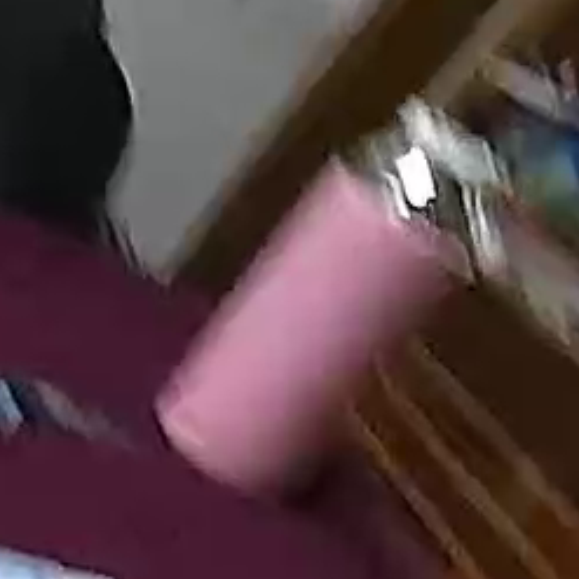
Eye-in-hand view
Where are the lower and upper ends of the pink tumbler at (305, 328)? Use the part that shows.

(202, 470) and (411, 190)

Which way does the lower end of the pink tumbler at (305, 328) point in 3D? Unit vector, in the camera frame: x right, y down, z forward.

[-0.56, 0.81, 0.16]

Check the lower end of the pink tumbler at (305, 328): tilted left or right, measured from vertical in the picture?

left

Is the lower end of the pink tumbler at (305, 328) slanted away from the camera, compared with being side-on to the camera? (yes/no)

yes

